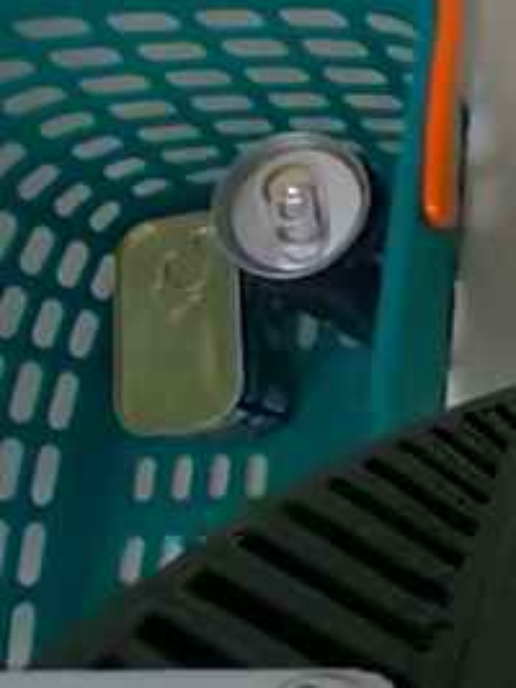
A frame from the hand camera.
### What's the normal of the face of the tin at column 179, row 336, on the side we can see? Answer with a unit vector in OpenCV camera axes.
x=-0.47, y=-0.29, z=-0.83

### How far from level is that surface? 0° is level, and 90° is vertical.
2°

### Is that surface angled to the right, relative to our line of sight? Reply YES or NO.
NO

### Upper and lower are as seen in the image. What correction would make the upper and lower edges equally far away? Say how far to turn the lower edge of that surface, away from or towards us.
turn it away from us by 20°

